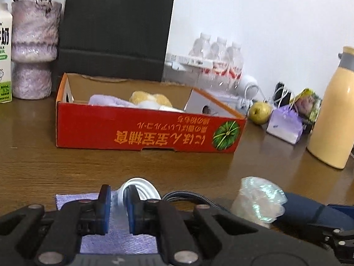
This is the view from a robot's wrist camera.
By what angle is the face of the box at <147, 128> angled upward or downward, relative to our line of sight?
28° down

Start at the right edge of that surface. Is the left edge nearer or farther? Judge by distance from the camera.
nearer

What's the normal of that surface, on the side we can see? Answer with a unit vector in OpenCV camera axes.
[0.37, 0.47, -0.80]

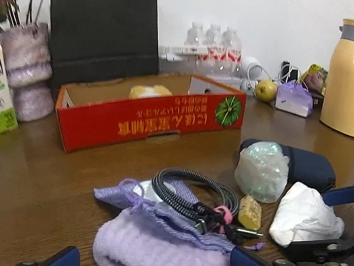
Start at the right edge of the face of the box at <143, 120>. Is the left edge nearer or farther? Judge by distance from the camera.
nearer

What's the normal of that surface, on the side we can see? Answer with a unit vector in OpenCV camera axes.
[0.39, 0.40, -0.83]

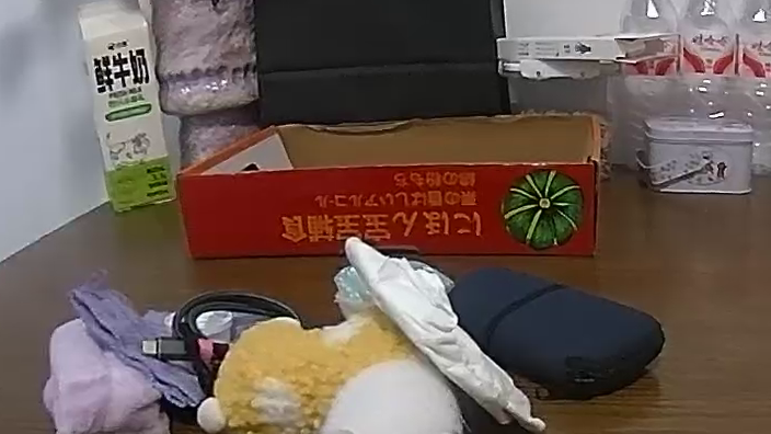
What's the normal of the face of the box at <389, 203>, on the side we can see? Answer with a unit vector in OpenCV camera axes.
[-0.22, 0.32, -0.92]

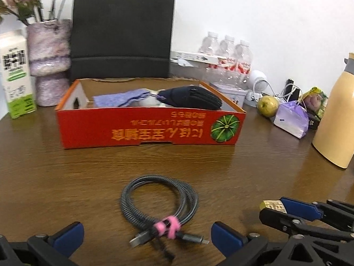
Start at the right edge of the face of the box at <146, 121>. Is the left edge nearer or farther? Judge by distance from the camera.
nearer

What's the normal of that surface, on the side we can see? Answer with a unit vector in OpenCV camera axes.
[0.26, 0.53, -0.81]

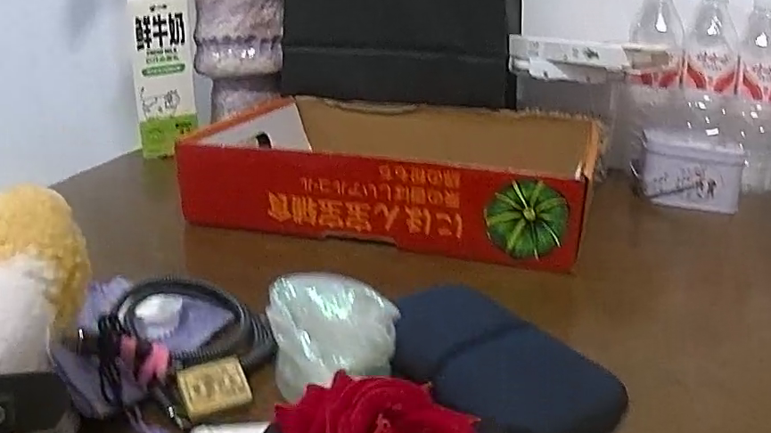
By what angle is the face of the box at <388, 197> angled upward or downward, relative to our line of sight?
21° down

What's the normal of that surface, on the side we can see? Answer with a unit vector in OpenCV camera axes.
[-0.31, 0.36, -0.88]

